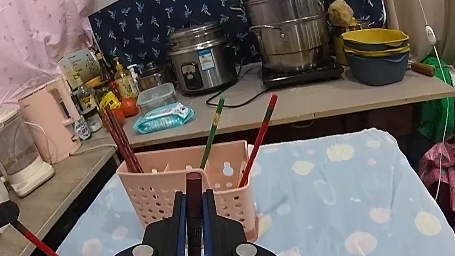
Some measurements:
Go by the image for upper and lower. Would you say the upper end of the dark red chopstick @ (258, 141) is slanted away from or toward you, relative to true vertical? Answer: away from me
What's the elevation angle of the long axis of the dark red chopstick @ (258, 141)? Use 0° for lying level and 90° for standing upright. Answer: 53°
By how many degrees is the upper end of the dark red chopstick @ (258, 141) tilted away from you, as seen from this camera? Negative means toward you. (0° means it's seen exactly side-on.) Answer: -7
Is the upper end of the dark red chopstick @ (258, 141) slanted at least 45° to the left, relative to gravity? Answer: no
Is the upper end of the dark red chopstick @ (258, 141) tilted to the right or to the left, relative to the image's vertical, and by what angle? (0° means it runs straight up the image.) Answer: 21° to the right
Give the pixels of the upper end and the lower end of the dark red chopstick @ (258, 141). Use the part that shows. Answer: (275, 94) and (240, 188)
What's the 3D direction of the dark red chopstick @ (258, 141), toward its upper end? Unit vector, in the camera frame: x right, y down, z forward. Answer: x=0.33, y=-0.94, z=-0.12
